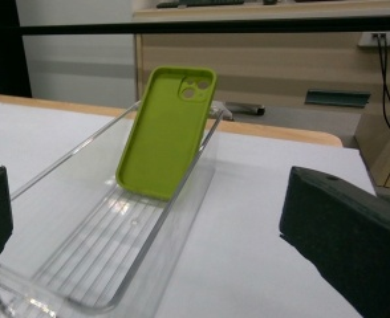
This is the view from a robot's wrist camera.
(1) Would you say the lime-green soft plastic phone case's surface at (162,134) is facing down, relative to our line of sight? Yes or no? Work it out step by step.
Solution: Normal (right, down, forward): (-0.07, -0.38, -0.92)
Result: No.
